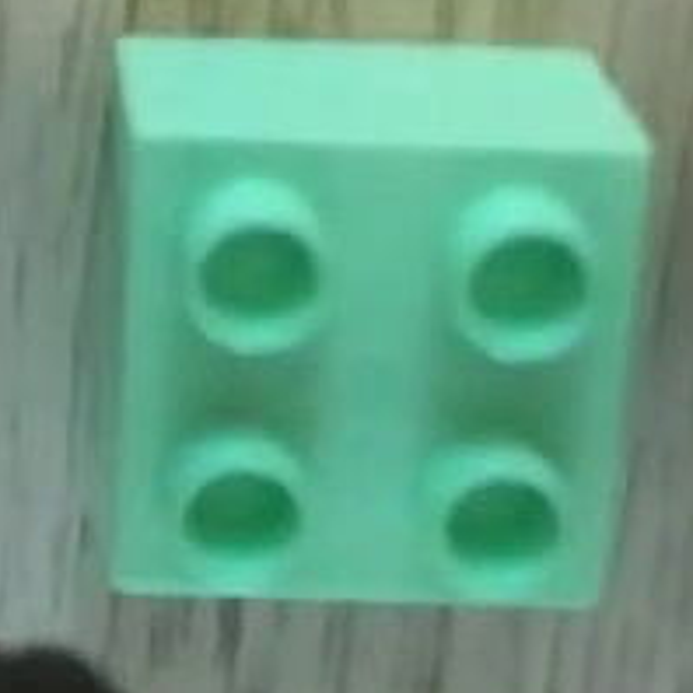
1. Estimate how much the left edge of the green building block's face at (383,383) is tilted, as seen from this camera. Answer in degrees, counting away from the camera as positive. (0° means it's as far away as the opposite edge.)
-5
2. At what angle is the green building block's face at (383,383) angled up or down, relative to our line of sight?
Down by 25°
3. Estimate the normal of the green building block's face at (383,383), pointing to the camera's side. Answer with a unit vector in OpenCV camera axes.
(0.07, 0.42, -0.91)
